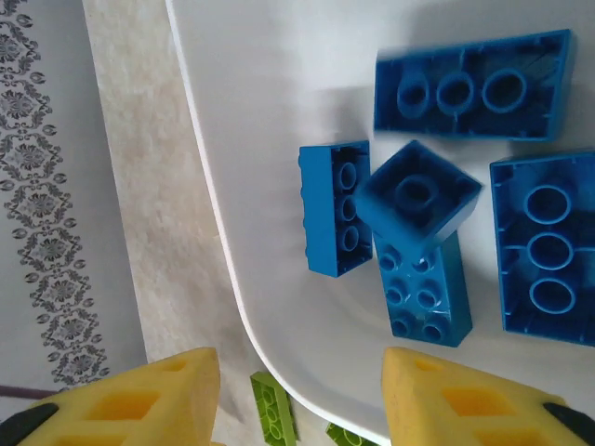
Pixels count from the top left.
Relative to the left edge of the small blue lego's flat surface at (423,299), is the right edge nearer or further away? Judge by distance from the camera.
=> Nearer
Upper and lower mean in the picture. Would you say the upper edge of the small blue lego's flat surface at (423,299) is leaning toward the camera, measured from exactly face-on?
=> Yes
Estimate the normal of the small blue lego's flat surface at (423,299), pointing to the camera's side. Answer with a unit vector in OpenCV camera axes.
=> [-0.70, 0.24, -0.67]
